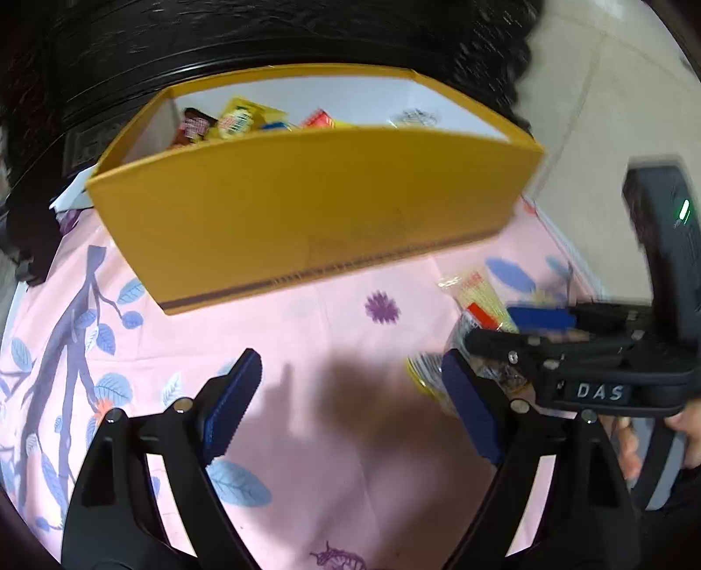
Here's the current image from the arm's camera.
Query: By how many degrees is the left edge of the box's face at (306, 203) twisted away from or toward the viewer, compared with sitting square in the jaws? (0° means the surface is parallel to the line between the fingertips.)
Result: 20° toward
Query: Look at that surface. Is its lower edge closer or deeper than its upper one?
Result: Deeper
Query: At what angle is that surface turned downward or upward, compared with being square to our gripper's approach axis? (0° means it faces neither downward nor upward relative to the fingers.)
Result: 40° down
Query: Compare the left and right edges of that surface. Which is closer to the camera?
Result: Left
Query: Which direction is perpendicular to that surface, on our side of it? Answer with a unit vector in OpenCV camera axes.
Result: [0.35, 0.79, -0.50]
